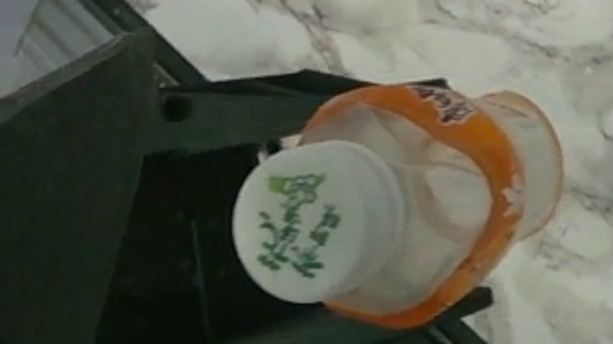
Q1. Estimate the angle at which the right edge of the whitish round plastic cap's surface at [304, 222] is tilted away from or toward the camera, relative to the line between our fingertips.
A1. toward by 11 degrees

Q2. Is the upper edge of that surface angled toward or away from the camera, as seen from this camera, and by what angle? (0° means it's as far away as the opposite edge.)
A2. toward by 7 degrees

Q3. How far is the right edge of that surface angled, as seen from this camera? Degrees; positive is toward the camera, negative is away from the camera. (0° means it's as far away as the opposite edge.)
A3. 20

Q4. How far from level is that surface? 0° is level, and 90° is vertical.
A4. 20 degrees

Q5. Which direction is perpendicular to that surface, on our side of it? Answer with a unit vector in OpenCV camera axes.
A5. [-0.34, 0.06, -0.94]

